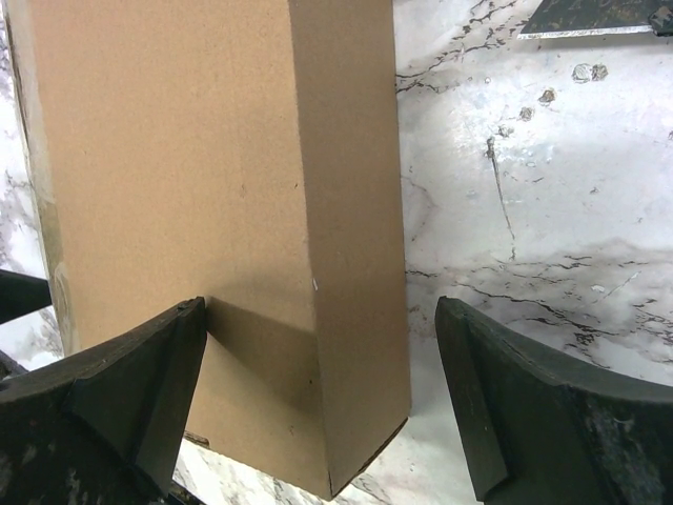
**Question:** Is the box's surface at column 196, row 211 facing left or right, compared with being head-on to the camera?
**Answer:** left

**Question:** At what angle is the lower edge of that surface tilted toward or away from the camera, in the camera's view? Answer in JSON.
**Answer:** {"direction": "away", "degrees": 7}

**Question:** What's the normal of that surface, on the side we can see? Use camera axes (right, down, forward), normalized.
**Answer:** [-0.56, 0.14, -0.82]

